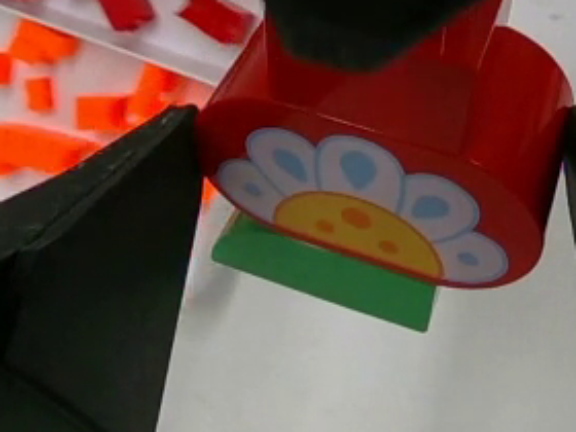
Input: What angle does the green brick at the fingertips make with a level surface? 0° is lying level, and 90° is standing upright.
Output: 7 degrees.
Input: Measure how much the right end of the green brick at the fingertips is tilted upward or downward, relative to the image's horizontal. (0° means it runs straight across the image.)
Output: Down by 20 degrees.
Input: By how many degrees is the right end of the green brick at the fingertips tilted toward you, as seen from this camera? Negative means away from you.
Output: 1
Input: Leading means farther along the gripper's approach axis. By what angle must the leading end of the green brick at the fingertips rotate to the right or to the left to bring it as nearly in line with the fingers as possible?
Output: Turn it right by 74 degrees.
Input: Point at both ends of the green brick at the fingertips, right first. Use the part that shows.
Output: (432, 312) and (218, 235)
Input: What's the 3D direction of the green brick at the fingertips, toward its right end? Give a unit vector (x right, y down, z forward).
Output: x=0.93, y=0.34, z=-0.09
